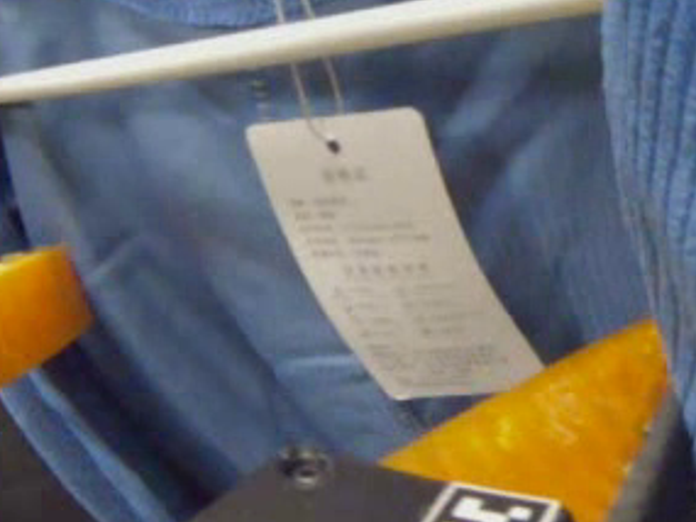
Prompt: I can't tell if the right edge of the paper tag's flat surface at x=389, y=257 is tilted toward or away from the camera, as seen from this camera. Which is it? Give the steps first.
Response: Normal (right, down, forward): (-0.39, 0.50, -0.78)
Result: Toward

